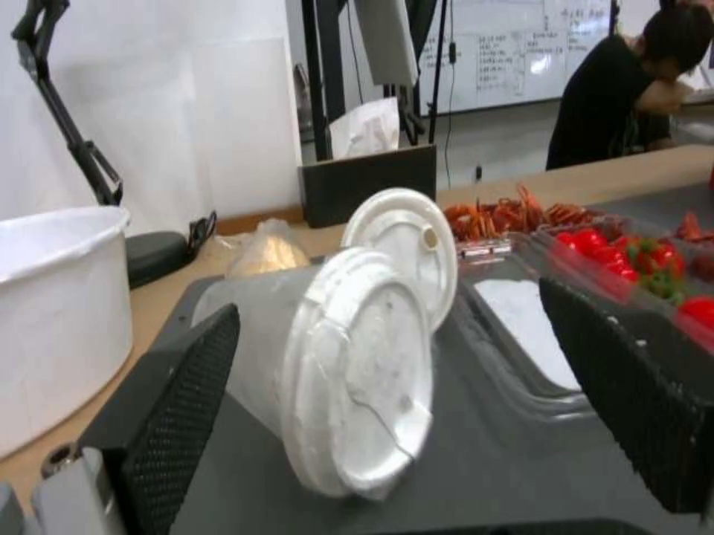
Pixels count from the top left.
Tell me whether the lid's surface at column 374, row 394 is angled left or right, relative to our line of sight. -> Right
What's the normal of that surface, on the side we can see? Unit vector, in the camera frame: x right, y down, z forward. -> (0.67, 0.05, -0.74)
